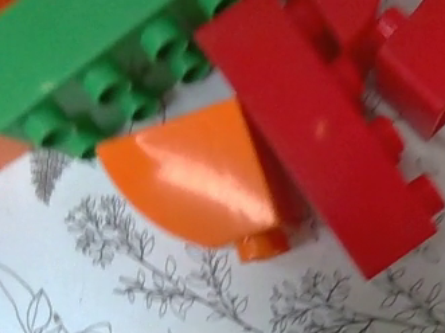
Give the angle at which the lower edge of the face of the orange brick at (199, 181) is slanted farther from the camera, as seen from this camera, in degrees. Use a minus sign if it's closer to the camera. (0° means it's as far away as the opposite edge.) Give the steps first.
Normal (right, down, forward): (-0.29, -0.13, -0.95)
Result: -6
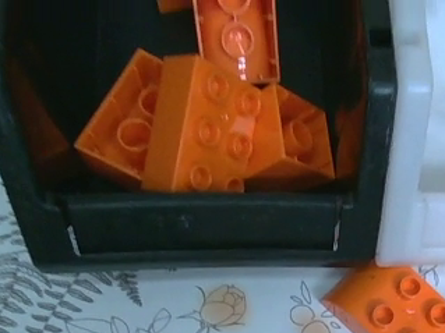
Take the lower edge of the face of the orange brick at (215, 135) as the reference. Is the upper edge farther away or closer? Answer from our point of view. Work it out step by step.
Normal (right, down, forward): (0.52, -0.11, -0.85)
Result: Farther away.
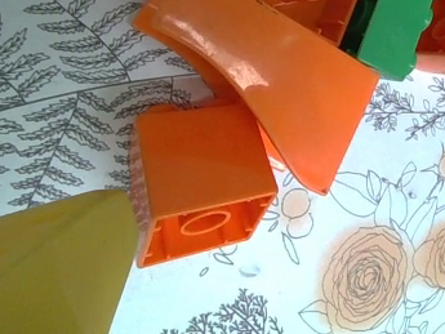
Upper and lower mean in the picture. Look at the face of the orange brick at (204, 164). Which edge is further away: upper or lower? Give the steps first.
Normal (right, down, forward): (0.18, -0.44, -0.88)
Result: The upper edge.
